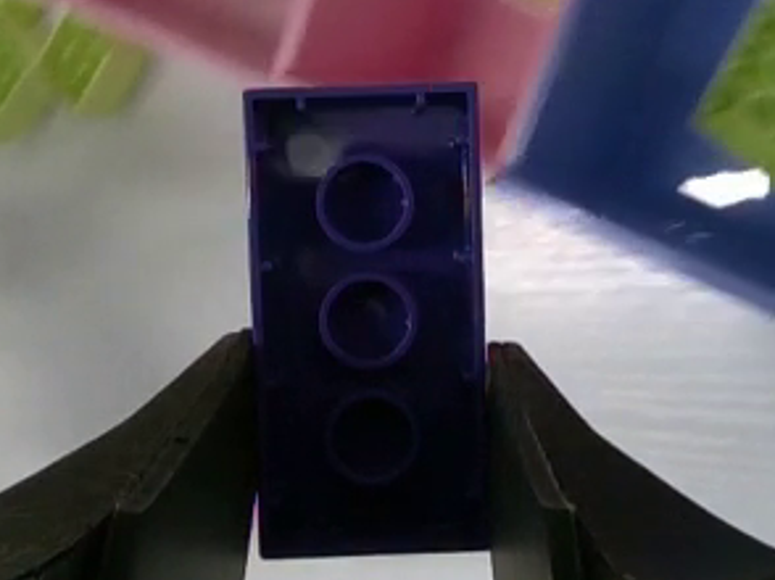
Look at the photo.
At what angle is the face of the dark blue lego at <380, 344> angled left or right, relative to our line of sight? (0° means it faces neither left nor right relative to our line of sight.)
2 degrees left
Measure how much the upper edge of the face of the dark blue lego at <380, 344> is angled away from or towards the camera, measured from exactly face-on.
6 degrees towards
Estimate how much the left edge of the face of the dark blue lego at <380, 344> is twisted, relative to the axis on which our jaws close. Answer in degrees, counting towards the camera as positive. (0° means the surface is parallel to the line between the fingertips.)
0
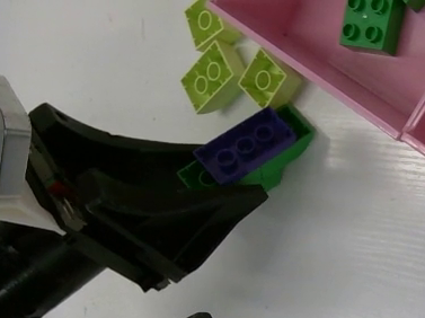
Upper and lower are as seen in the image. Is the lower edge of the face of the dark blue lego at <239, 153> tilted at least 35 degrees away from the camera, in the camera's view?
no
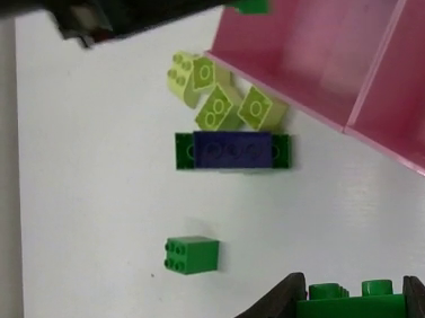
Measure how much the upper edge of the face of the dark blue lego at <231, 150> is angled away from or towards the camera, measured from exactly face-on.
6 degrees away
